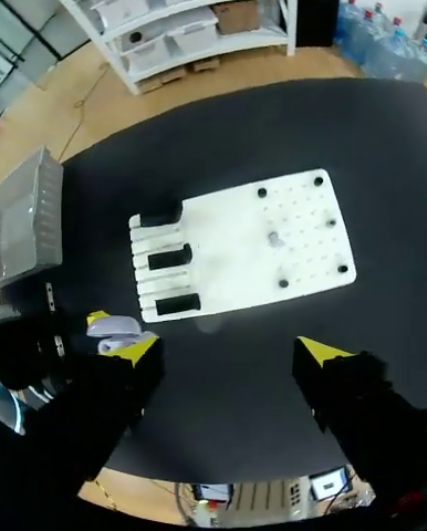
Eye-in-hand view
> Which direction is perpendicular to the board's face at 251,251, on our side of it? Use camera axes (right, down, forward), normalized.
x=-0.21, y=-0.06, z=-0.97
